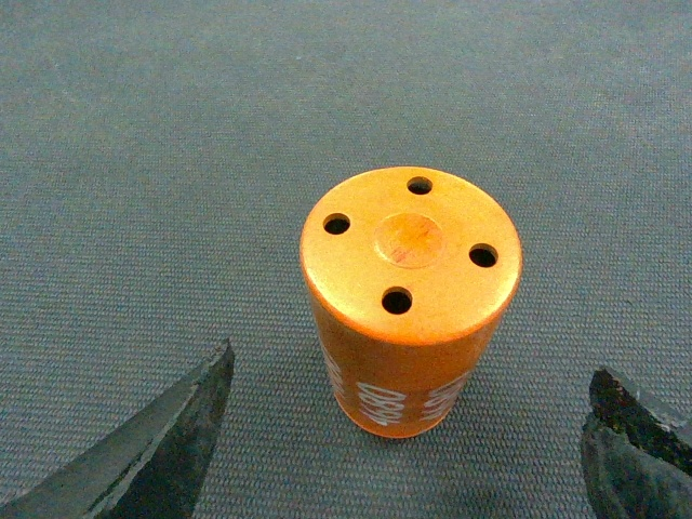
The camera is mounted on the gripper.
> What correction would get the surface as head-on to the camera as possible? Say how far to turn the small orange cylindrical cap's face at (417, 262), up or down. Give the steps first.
Normal (right, down, forward): (-0.04, -0.58, -0.81)
Result: turn it down by 35 degrees
